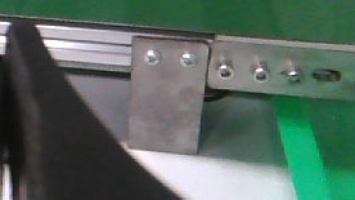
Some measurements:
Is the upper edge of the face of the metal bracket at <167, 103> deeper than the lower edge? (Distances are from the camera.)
no

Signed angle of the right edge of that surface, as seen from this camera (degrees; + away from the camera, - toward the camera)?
1

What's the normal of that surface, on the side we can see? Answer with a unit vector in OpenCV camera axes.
x=0.03, y=0.71, z=-0.70

